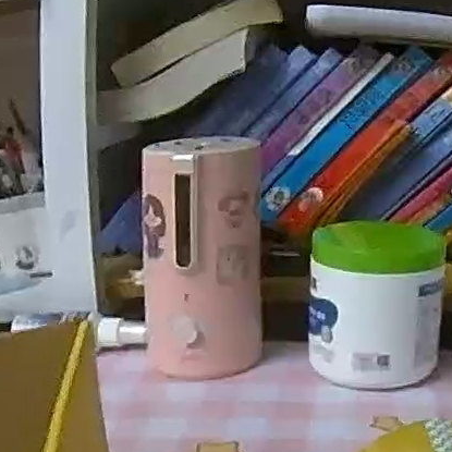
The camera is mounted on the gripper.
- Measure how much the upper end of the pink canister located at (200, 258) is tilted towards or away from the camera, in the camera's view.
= towards by 15 deg
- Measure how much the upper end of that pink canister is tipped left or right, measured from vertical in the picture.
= left by 1 deg
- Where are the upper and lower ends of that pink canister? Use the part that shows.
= (199, 138) and (204, 378)
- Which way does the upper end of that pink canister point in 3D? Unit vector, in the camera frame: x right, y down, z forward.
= x=-0.03, y=-0.97, z=-0.22
